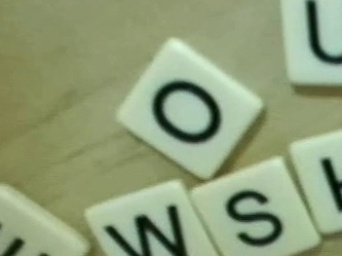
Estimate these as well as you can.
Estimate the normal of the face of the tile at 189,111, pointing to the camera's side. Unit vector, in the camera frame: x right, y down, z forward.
[-0.27, 0.18, -0.94]

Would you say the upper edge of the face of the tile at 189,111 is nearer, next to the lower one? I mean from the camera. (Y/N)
Y

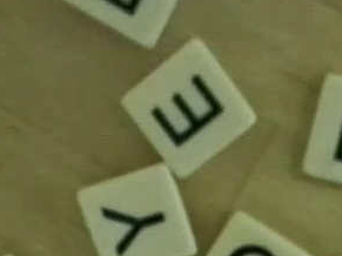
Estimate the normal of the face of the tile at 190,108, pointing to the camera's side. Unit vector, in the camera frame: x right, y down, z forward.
[-0.09, 0.10, -0.99]

